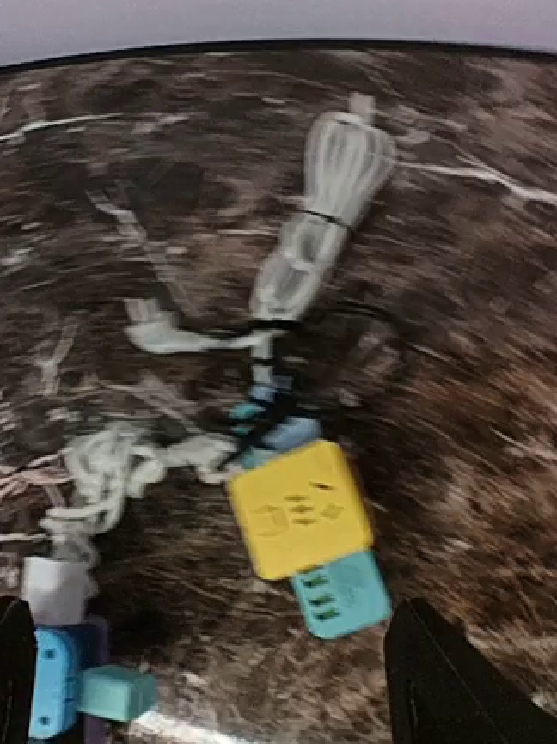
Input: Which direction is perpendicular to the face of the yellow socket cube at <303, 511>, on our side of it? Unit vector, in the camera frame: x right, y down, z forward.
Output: [-0.23, -0.23, -0.95]
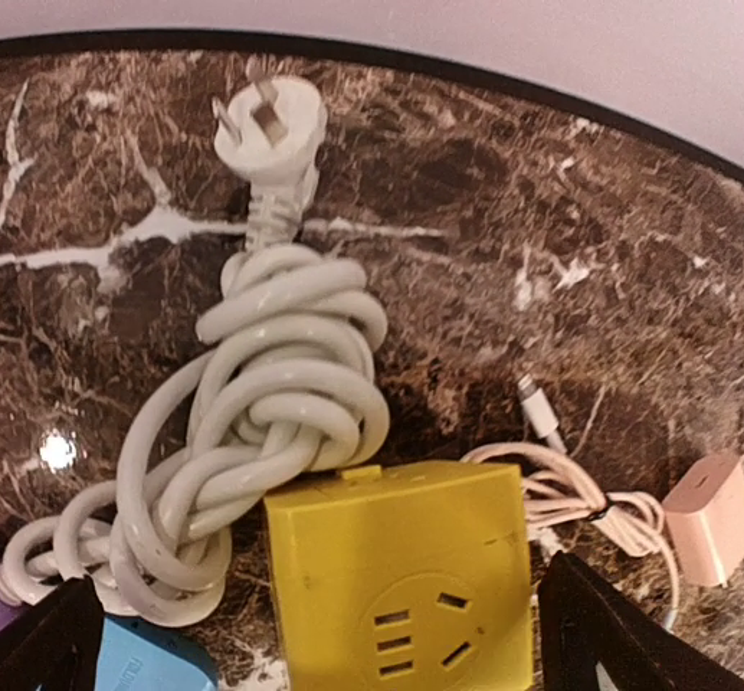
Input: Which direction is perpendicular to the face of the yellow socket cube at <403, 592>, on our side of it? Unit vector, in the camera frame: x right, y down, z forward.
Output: [0.25, -0.22, -0.94]
